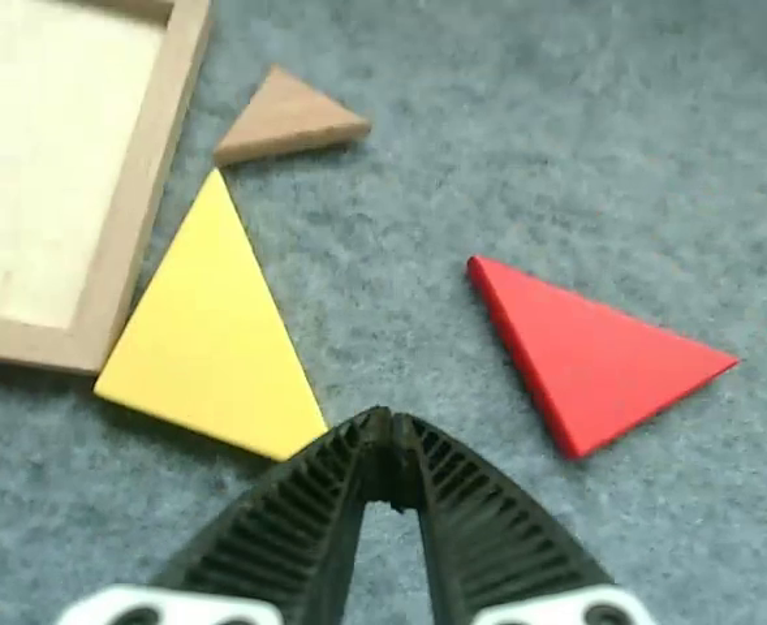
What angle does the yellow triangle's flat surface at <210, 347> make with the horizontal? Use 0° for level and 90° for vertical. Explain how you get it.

Normal (right, down, forward): [0.15, -0.28, -0.95]
Up: [0.16, -0.27, -0.95]
Result: 1°

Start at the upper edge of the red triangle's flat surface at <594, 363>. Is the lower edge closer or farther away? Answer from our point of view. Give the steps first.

Normal (right, down, forward): [0.16, -0.28, -0.95]
Result: Closer

